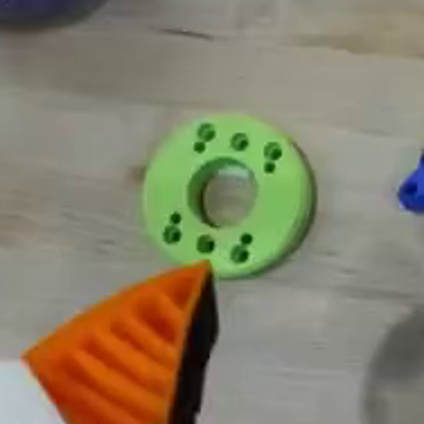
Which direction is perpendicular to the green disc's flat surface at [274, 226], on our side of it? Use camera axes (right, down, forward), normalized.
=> x=-0.30, y=-0.18, z=-0.94
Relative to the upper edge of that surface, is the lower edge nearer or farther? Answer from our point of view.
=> Nearer.
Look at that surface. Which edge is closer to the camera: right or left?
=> Right.
